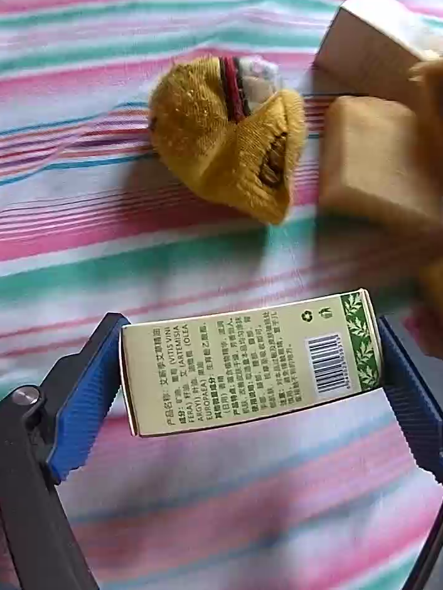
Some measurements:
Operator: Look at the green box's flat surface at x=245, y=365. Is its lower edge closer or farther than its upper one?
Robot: closer
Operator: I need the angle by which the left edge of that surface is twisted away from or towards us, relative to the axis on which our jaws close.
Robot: 5 deg towards
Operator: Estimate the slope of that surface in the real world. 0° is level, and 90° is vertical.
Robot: 8 deg
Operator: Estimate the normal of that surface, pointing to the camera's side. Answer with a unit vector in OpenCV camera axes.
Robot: [0.03, -0.33, -0.94]
